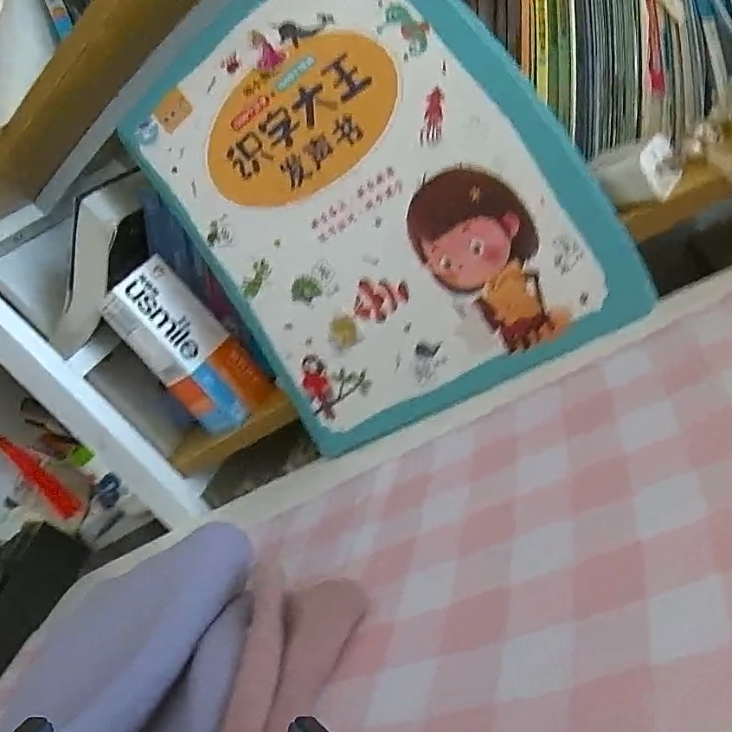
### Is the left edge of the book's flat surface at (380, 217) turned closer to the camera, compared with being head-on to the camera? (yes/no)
no

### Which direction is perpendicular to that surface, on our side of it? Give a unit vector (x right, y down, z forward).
[-0.40, 0.22, -0.89]

